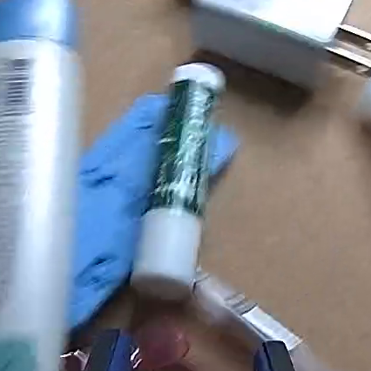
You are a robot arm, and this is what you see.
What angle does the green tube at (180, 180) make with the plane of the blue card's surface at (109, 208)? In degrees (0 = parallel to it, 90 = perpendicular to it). 5°
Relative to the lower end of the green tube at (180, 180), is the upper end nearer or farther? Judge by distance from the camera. farther
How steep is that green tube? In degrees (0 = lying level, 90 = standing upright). 1°
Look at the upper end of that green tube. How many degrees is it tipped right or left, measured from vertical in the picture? 10° right
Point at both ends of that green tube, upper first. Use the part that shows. (201, 63) and (159, 299)
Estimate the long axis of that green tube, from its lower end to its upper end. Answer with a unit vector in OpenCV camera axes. [0.15, -0.88, 0.46]
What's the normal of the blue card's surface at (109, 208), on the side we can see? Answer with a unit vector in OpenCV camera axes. [-0.02, -0.54, -0.84]
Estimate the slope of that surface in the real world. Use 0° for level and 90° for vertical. 3°
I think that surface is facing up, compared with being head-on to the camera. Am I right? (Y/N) Y
